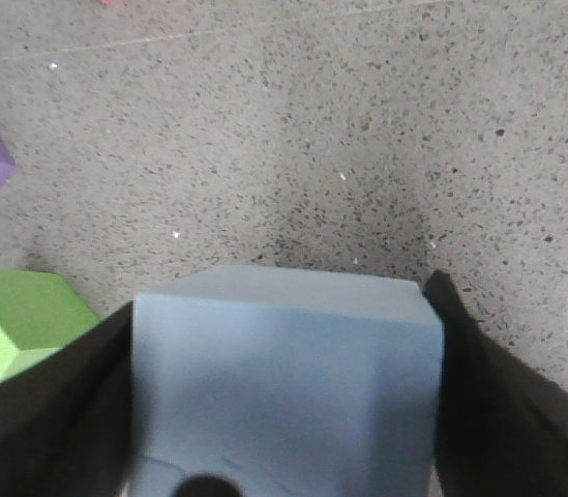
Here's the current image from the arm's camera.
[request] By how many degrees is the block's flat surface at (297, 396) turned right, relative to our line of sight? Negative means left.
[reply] -6
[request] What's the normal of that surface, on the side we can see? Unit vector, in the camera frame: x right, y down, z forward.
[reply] (-0.13, -0.02, -0.99)
